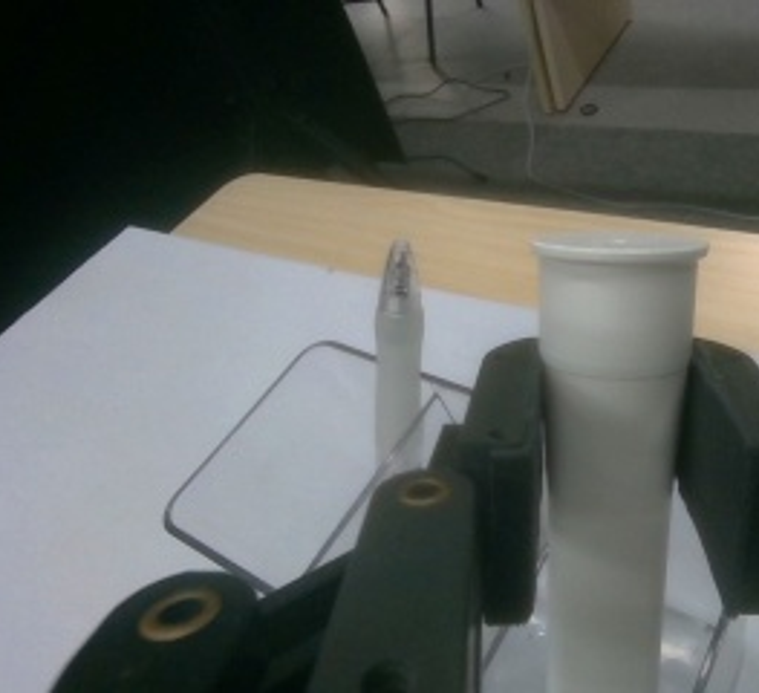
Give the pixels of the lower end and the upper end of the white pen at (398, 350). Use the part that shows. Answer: (393, 460) and (403, 240)
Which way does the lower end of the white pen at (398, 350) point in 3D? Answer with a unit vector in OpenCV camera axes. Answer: [-0.02, 0.86, 0.52]
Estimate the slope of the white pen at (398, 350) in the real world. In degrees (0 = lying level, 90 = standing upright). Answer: 62 degrees
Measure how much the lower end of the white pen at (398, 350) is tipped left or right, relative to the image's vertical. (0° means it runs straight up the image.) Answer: left by 3 degrees
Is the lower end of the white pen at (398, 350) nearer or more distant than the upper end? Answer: more distant
